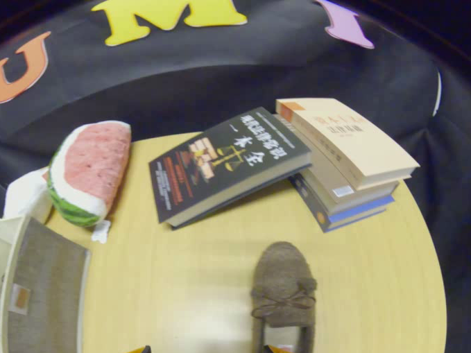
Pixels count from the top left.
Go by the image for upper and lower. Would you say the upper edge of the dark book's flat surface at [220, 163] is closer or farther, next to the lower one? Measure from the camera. farther
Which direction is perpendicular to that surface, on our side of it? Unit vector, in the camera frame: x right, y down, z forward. (-0.33, -0.54, -0.77)
